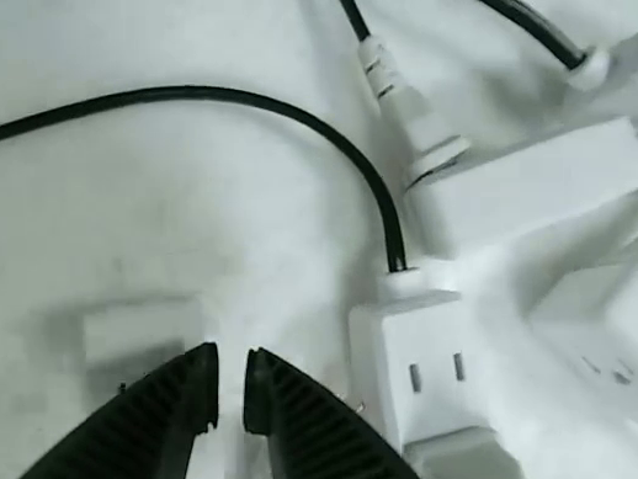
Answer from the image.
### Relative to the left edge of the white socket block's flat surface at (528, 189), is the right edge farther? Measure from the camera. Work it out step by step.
Normal (right, down, forward): x=0.08, y=-0.06, z=-0.99
Result: Yep

